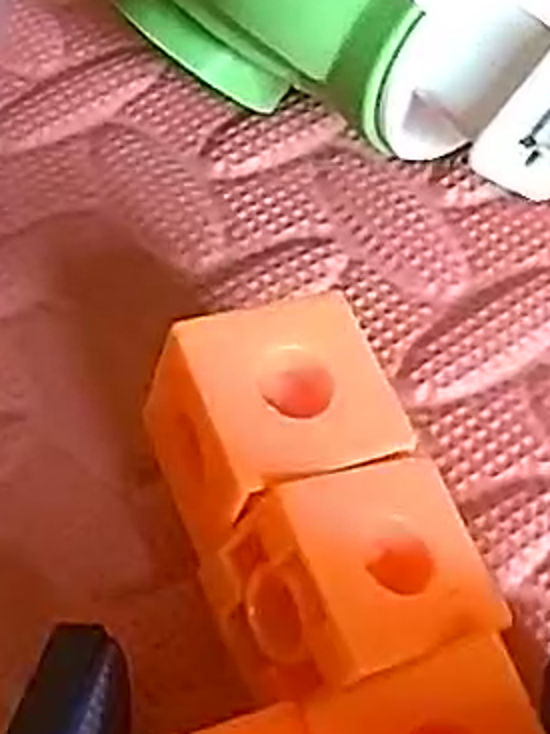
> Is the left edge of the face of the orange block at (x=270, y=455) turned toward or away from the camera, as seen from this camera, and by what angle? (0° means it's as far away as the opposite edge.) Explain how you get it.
Normal (right, down, forward): x=0.10, y=-0.53, z=-0.84
Result: 6° toward the camera
